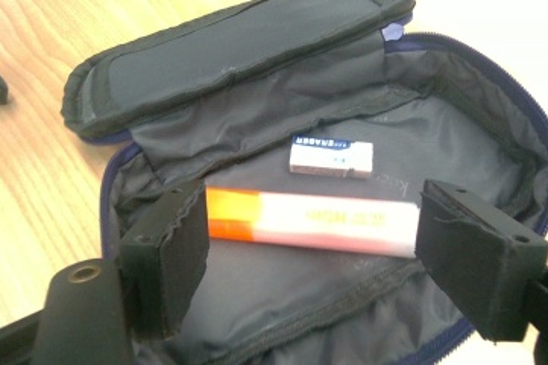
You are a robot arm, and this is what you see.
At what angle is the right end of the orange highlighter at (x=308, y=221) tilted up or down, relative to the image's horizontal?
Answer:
Down by 5 degrees
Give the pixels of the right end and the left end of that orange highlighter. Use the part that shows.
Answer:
(x=417, y=231) and (x=204, y=212)
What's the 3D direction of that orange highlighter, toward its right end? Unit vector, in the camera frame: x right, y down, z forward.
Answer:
[0.99, 0.07, -0.16]
